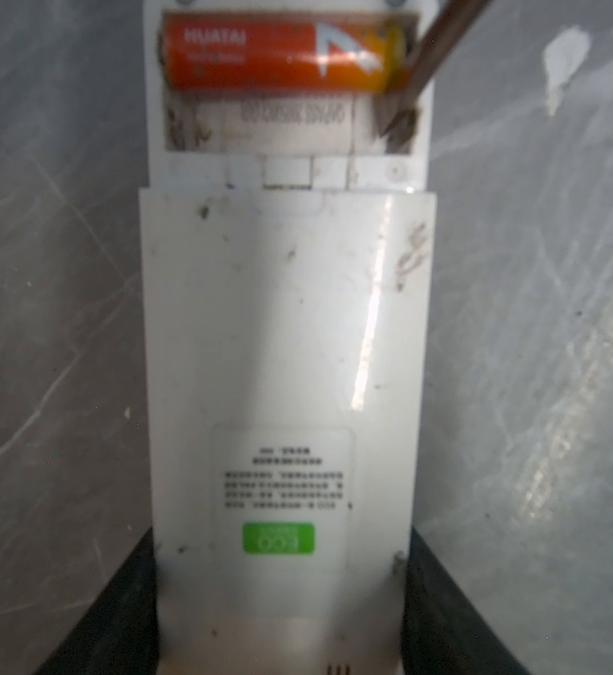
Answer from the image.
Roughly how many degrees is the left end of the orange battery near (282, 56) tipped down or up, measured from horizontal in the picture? up by 2 degrees
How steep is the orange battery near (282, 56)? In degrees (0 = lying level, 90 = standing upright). 15 degrees
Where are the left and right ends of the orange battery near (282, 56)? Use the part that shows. (160, 52) and (404, 59)
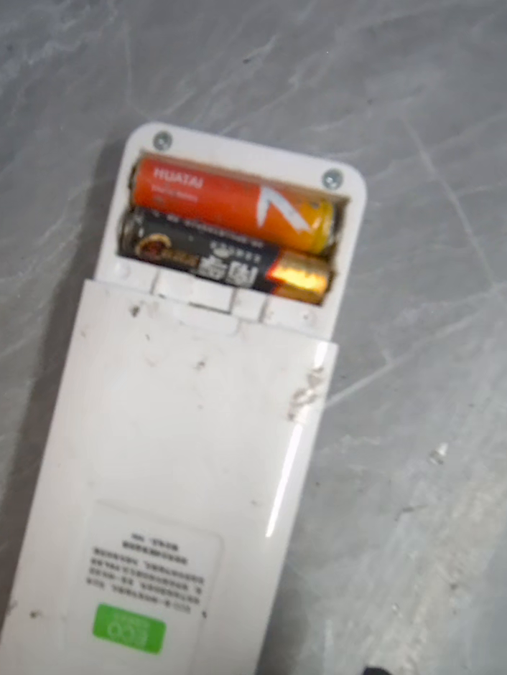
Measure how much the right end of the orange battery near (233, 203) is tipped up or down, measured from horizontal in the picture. down by 16 degrees
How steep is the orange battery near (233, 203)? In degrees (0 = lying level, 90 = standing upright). 1 degree
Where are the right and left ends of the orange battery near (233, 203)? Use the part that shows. (336, 232) and (133, 175)
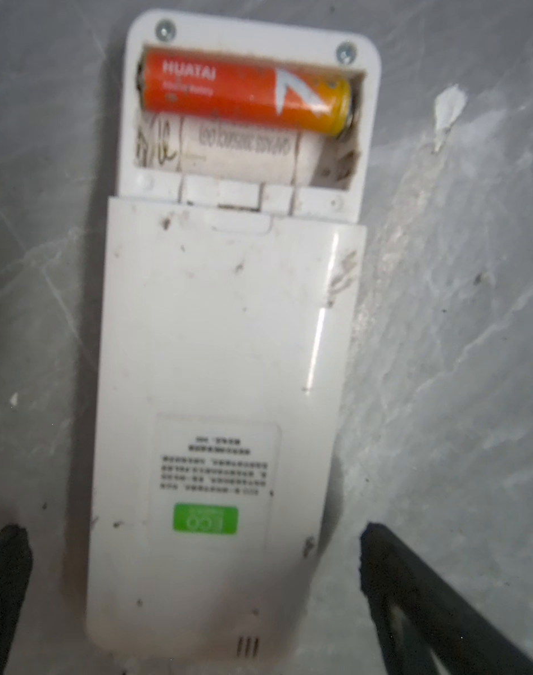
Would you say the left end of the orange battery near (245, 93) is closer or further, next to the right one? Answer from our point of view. closer
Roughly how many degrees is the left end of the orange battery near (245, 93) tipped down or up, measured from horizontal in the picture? up by 9 degrees
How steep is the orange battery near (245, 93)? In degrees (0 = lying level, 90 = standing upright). 4 degrees
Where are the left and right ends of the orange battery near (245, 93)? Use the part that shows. (139, 76) and (354, 110)
